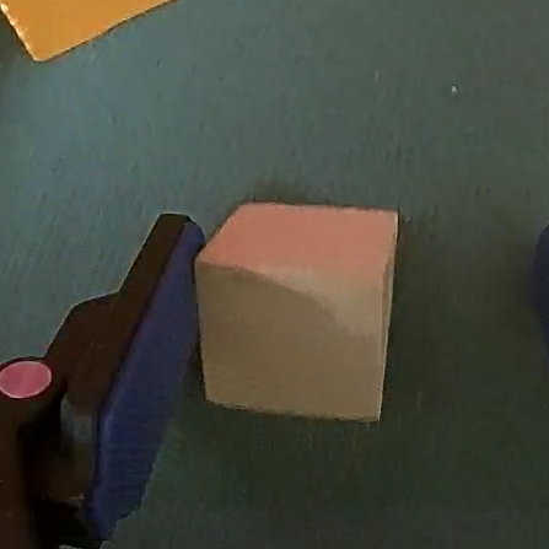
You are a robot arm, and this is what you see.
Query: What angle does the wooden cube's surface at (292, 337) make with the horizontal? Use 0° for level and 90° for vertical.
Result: 46°
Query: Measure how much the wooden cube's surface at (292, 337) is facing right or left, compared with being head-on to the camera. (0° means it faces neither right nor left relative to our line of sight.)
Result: left by 14°
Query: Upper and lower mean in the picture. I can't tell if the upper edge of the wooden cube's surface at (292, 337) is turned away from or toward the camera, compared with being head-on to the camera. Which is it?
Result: toward
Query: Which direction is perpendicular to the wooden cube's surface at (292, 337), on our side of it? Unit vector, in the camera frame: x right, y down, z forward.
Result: [-0.23, 0.42, -0.88]
